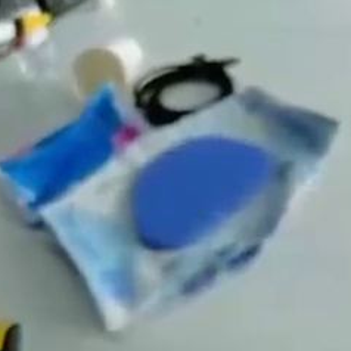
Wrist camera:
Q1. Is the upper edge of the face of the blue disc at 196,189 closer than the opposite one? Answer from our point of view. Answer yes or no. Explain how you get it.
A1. Normal (right, down, forward): [-0.13, -0.63, -0.77]
Result: no

